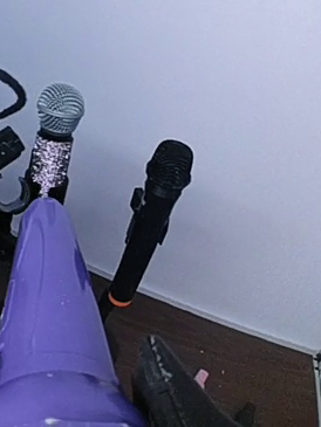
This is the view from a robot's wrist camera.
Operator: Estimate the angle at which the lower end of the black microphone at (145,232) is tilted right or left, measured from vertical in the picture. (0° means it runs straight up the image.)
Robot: left by 21°
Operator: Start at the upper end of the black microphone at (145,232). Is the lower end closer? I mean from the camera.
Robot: no
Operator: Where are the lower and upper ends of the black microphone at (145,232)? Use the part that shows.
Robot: (108,322) and (177,141)
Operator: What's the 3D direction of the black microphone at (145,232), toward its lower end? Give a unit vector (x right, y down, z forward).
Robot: (-0.29, 0.77, 0.58)
